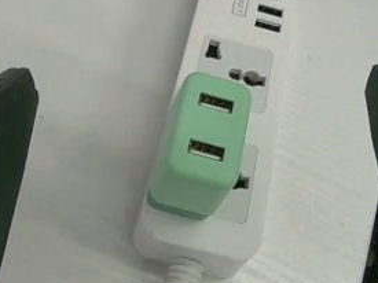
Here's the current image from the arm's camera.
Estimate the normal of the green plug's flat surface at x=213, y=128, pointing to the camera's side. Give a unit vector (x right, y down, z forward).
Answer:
(0.17, -0.33, -0.93)
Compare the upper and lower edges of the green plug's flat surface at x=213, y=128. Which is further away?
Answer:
upper
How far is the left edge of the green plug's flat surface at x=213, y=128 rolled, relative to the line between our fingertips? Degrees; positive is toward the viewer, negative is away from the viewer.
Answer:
11
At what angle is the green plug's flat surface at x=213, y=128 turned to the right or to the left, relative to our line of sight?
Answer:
13° right
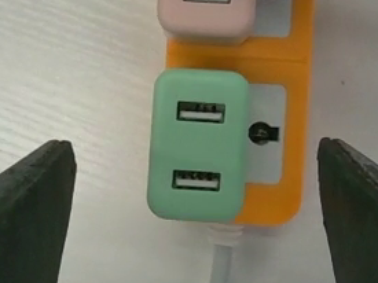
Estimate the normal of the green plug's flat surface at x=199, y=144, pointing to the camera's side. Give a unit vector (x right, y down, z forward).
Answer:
(-0.13, 0.12, -0.98)
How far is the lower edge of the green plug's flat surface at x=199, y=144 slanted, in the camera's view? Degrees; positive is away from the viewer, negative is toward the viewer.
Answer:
7
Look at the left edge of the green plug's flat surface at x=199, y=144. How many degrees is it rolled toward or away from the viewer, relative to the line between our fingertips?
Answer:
6° away
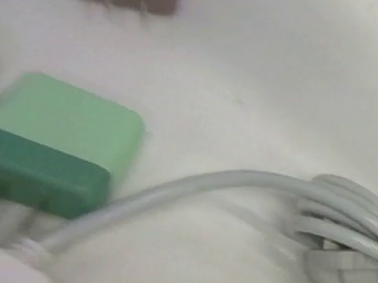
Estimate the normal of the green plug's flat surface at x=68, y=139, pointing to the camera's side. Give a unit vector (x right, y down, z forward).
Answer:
(0.15, -0.58, -0.80)
